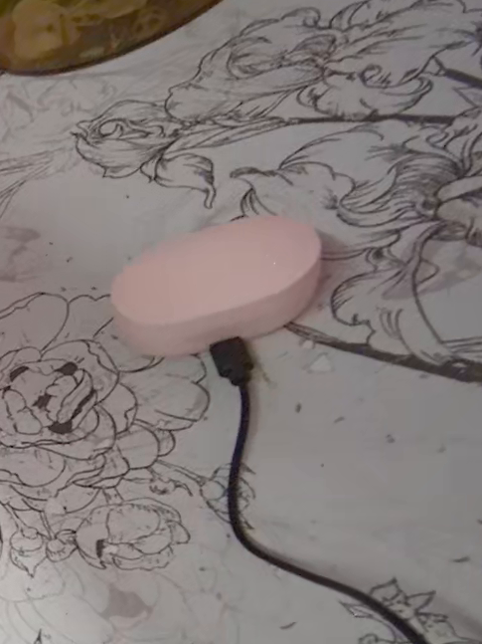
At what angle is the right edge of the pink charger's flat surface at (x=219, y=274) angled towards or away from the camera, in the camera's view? towards by 6°
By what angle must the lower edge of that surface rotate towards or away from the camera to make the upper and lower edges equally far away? turn it away from the camera by 43°
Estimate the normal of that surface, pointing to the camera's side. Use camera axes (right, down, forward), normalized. [-0.05, -0.65, -0.76]
